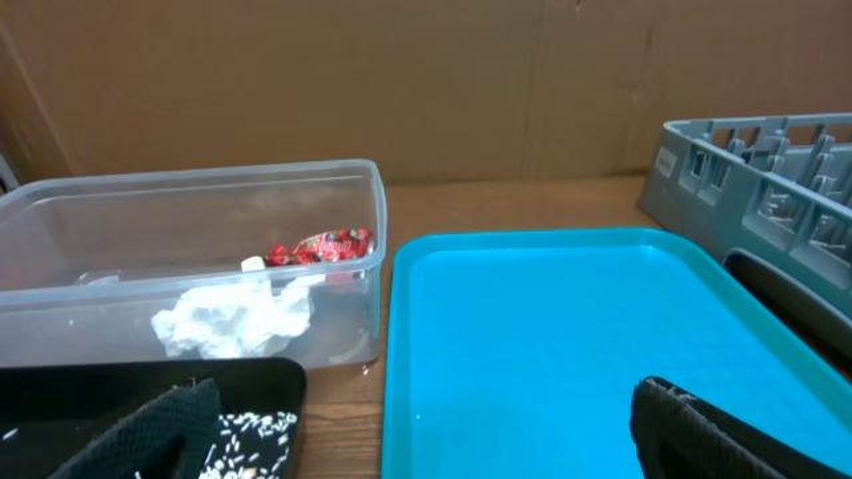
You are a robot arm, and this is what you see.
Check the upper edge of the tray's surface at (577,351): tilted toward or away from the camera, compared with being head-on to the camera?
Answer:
away from the camera
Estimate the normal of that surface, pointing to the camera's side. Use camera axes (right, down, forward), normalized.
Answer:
x=-0.03, y=-0.86, z=-0.51
